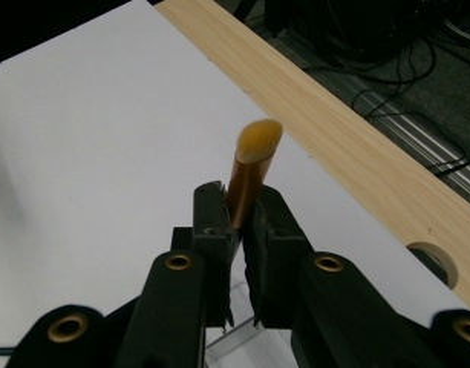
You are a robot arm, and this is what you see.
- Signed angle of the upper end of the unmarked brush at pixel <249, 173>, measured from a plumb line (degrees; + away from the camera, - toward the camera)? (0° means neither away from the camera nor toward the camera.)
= 15
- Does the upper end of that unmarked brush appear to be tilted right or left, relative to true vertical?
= Right
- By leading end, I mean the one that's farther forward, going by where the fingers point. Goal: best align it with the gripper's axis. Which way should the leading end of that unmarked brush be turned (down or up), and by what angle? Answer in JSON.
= {"turn": "up", "degrees": 61}
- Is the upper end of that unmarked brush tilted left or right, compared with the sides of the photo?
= Right
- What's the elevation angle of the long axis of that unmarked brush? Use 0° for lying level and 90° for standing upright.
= 70 degrees
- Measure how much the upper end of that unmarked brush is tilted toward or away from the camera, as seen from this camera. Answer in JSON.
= {"direction": "toward", "degrees": 43}
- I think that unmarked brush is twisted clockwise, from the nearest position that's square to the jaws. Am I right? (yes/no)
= Yes
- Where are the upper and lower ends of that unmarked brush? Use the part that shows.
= <268, 118> and <231, 228>
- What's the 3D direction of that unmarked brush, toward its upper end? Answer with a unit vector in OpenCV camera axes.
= (0.20, -0.69, -0.70)
